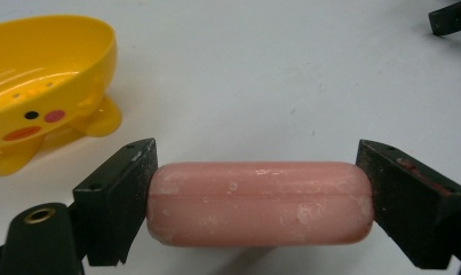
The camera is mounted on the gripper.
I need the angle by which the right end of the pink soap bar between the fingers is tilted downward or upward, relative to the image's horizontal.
1° up
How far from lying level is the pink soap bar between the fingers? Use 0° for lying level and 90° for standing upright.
0°
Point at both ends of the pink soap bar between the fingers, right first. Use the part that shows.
(372, 203) and (147, 207)
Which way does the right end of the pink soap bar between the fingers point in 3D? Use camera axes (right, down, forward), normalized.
[1.00, -0.02, 0.00]
